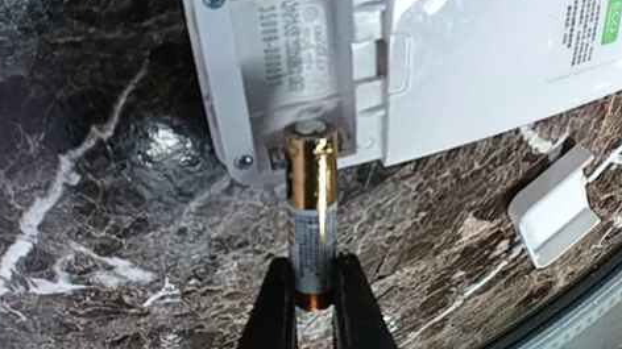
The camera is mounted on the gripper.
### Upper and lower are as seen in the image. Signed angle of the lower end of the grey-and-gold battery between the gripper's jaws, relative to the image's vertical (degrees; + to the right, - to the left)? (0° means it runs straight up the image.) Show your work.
Ends: lower column 314, row 310; upper column 311, row 120
Result: 1

